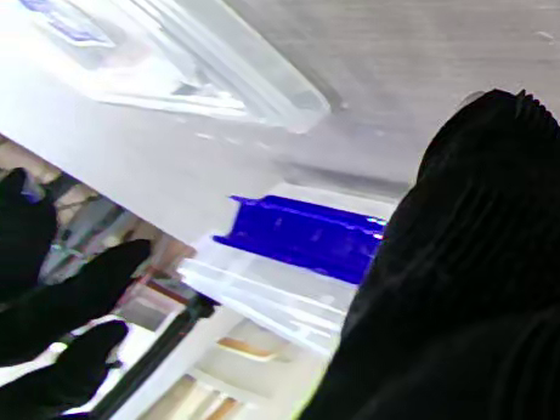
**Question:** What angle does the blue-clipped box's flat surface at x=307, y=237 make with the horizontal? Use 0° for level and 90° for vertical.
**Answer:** 76°

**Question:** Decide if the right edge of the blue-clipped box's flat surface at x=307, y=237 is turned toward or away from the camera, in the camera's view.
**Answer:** Toward

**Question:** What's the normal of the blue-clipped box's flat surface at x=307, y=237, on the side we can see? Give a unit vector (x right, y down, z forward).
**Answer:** x=-0.80, y=-0.34, z=-0.49

